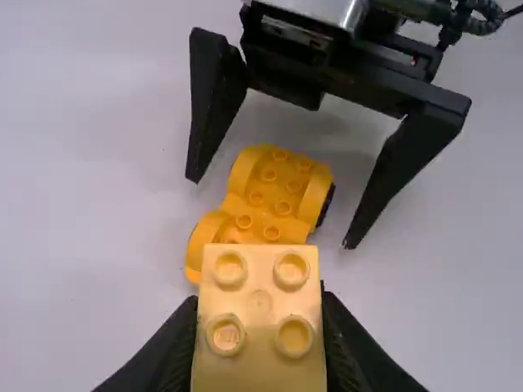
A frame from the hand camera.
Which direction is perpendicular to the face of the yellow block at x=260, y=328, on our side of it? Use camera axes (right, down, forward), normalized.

(0.00, -0.39, -0.92)

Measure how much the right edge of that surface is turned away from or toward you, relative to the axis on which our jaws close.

0 degrees

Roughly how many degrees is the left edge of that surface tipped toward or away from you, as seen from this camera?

0 degrees

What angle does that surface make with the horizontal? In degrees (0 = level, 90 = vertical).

6 degrees

